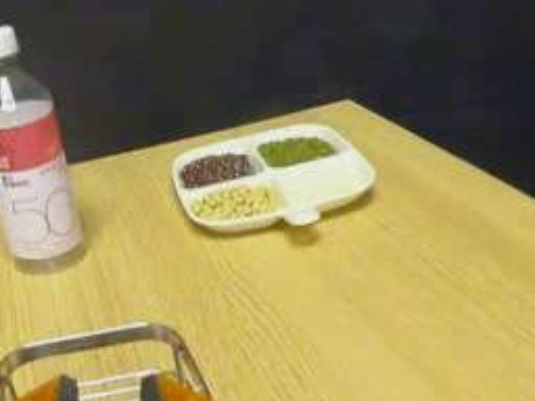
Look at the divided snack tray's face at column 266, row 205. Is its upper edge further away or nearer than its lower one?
further away
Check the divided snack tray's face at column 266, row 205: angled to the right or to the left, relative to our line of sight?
left
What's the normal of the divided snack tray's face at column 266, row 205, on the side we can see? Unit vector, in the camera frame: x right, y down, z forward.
x=-0.12, y=-0.87, z=-0.49
